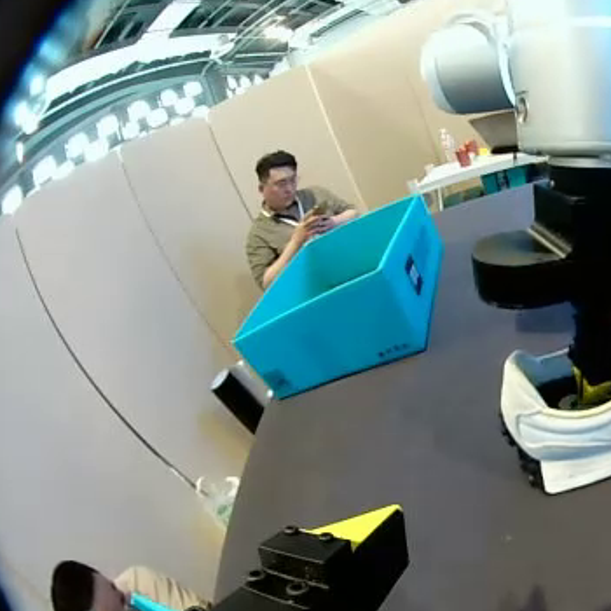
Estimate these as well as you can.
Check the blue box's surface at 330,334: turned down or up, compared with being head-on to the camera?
Down.

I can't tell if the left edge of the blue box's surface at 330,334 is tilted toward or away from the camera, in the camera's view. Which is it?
Away.

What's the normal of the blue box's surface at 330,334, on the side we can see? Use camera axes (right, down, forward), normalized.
(-0.32, 0.55, -0.77)

